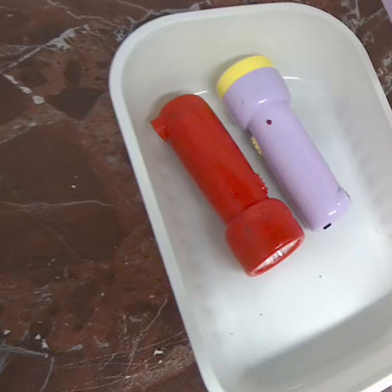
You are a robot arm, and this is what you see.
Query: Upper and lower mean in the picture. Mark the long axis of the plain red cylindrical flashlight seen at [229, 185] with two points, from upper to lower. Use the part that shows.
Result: [174, 98] and [279, 262]
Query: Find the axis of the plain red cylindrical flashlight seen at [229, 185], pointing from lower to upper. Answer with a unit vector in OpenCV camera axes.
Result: (-0.47, -0.78, 0.41)
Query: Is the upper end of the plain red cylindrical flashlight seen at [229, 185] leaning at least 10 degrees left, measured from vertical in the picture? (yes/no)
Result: yes
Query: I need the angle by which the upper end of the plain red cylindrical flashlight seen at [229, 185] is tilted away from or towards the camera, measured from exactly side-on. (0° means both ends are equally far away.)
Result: 24 degrees away
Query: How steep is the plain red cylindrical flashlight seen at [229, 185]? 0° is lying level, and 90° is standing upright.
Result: 6 degrees
